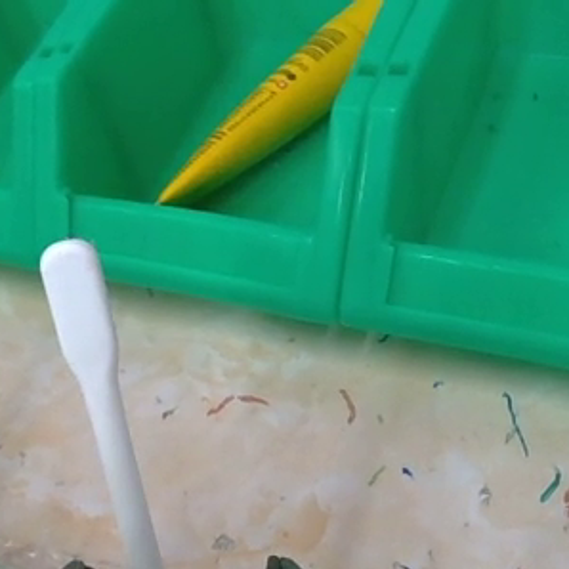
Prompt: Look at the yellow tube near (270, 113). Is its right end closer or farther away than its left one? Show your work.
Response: Ends: right (384, 6); left (166, 211)
Axis, left to right (right, down, forward): x=0.64, y=-0.64, z=0.42
Result: farther away

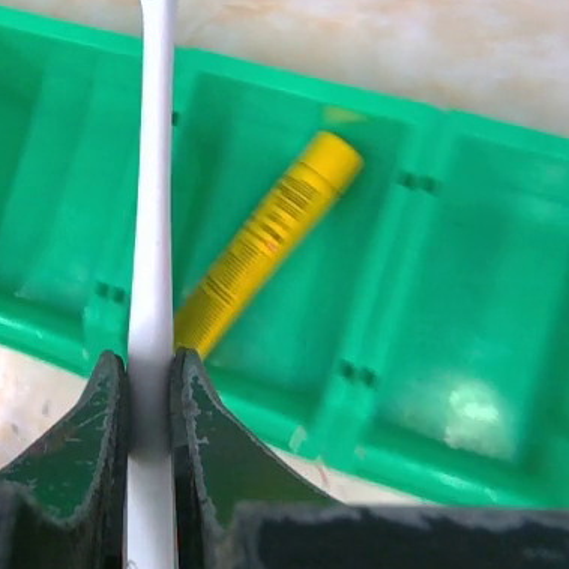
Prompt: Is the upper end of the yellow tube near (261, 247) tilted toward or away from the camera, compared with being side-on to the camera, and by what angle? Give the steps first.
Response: Ends: upper (346, 143); lower (180, 347)
Axis, lower to upper (right, down, forward): x=0.63, y=-0.77, z=-0.02
Result: 0°

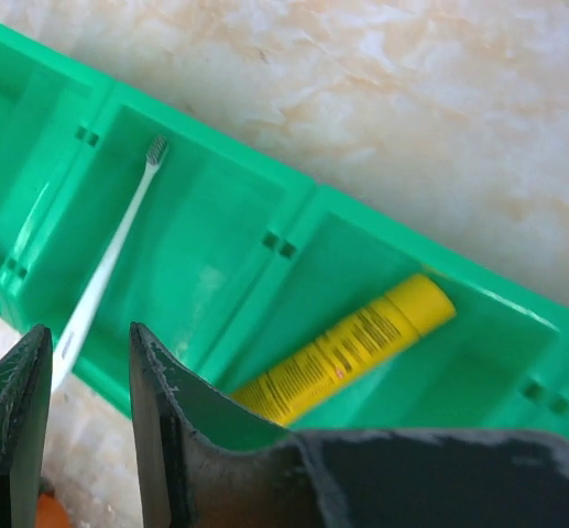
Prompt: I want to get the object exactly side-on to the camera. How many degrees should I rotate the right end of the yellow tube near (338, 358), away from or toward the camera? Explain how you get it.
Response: Ends: right (440, 290); left (247, 419)
Axis, left to right (right, down, forward): x=0.78, y=-0.63, z=-0.01
Result: turn it away from the camera by 3°

